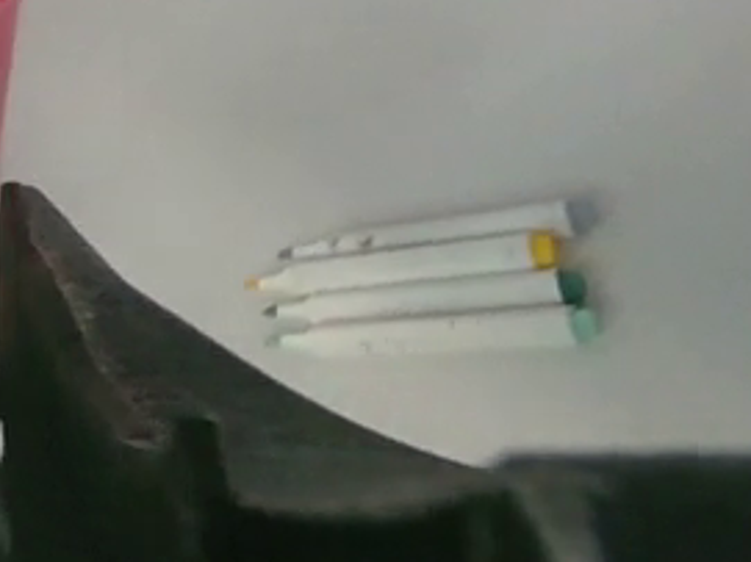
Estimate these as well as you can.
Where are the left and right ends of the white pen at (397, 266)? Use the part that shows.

(248, 284) and (560, 247)

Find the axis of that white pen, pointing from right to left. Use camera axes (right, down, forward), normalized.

[-0.92, 0.14, 0.37]

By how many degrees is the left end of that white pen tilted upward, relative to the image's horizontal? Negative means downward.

-7

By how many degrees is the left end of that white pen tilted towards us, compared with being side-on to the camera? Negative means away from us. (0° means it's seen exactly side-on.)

-21

